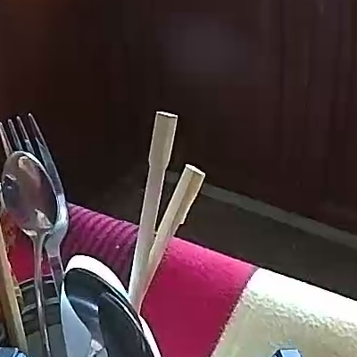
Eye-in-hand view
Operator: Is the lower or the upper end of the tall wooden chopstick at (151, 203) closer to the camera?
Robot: Upper
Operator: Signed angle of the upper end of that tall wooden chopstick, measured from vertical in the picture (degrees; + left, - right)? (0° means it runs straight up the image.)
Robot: -10
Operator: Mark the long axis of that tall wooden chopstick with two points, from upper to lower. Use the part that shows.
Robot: (167, 112) and (134, 295)
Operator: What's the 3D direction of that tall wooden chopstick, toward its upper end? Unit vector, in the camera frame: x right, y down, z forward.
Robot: (0.19, -0.97, -0.18)
